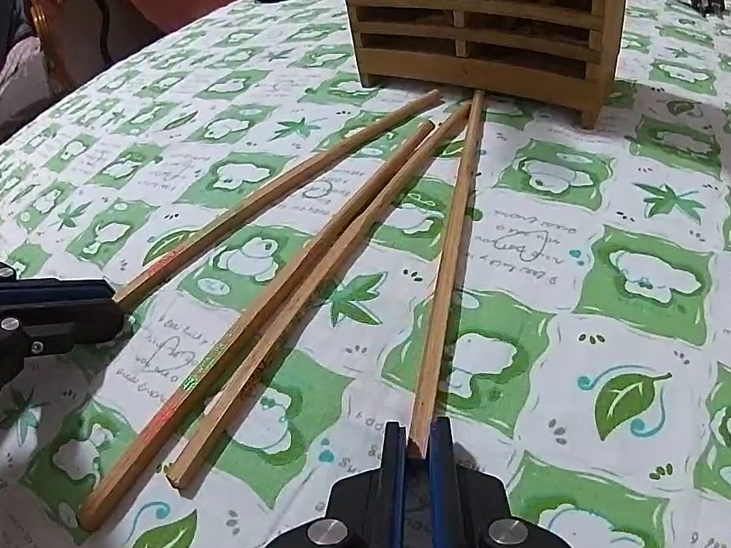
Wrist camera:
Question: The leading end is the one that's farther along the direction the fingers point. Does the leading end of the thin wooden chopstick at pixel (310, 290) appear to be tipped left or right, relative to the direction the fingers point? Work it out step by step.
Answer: Ends: upper (466, 106); lower (169, 483)
Axis, lower to upper (right, down, forward): x=0.51, y=-0.68, z=0.53
Fingers: x=0.11, y=-0.18, z=0.98
Result: right

